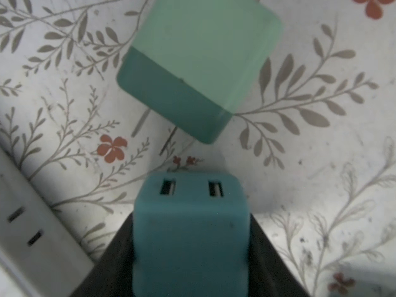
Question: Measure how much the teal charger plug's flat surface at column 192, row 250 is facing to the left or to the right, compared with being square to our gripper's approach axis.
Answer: to the right by 1°

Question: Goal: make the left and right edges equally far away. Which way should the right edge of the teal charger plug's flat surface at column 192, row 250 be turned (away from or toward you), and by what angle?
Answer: turn it toward me by 2°

